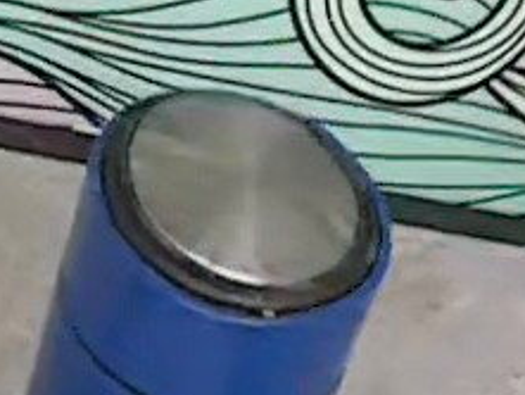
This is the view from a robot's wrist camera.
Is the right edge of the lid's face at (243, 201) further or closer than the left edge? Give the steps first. Normal (right, down, forward): x=0.29, y=-0.65, z=-0.70
Result: Further.
